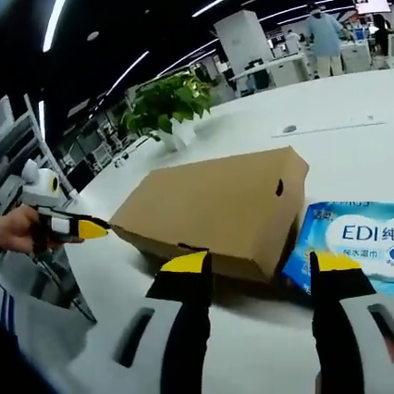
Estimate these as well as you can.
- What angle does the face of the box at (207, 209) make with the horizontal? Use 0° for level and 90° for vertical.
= 3 degrees
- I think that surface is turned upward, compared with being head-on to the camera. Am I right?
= Yes
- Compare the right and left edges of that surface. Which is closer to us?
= Right
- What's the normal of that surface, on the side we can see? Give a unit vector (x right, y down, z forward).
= x=-0.52, y=-0.67, z=-0.53
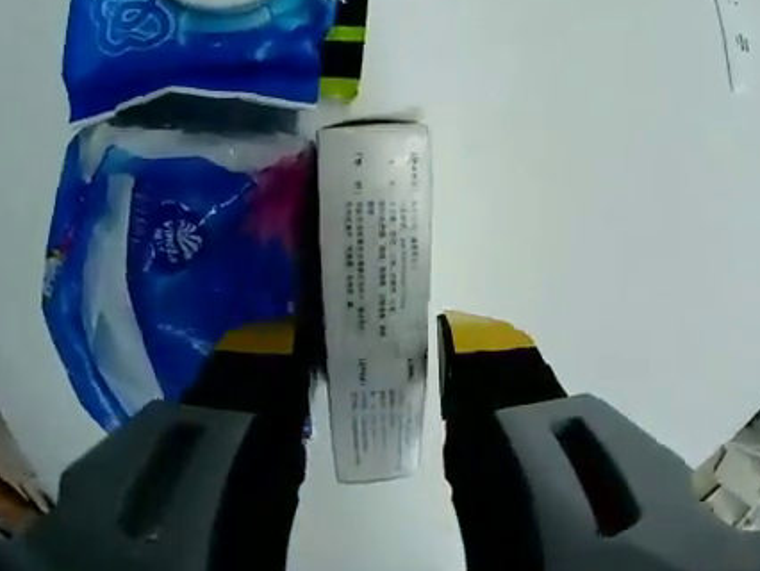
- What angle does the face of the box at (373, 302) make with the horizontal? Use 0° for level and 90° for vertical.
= 9 degrees
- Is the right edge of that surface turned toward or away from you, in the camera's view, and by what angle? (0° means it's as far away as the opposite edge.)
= 8 degrees away
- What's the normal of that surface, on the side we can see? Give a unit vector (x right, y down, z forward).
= x=0.15, y=0.20, z=-0.97
